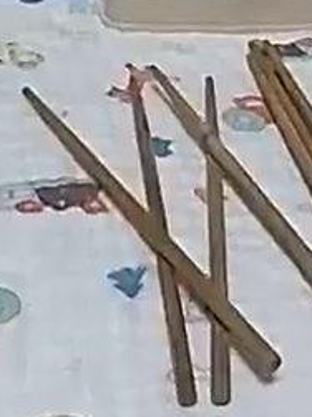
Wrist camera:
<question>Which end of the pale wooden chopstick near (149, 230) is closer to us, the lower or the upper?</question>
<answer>the lower end</answer>
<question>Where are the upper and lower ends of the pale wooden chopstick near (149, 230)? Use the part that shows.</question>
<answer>(22, 88) and (275, 372)</answer>
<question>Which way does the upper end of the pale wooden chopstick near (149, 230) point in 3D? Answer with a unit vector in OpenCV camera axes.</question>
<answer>x=-0.49, y=-0.52, z=0.70</answer>
